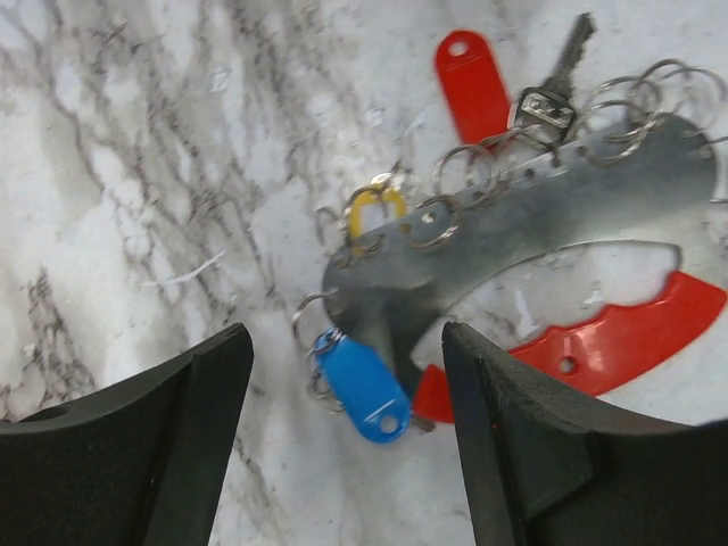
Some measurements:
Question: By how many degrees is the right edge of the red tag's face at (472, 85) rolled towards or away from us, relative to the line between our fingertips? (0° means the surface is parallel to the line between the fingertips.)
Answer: towards by 9 degrees

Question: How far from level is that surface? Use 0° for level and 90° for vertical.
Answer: 0 degrees

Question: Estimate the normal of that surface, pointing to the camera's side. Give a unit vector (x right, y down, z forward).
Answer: x=-0.16, y=-0.02, z=-0.99

